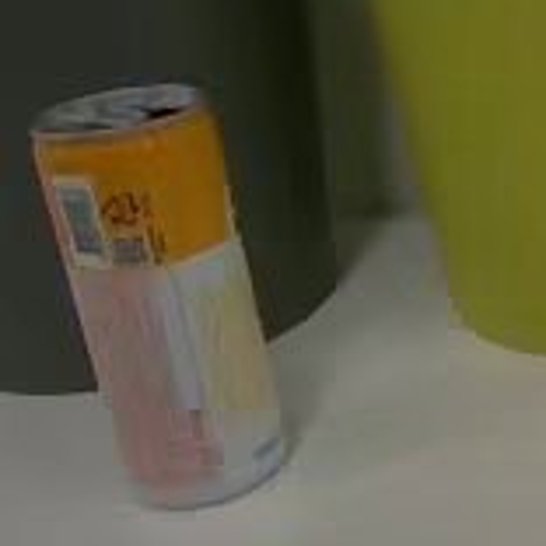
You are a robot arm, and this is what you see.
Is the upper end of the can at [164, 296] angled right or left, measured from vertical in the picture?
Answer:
left
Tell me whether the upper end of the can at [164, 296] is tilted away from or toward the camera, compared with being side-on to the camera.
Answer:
toward the camera
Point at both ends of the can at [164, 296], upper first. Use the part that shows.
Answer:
[115, 89] and [214, 501]
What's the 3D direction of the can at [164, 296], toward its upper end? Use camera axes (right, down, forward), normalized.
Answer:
x=-0.19, y=-0.92, z=-0.34
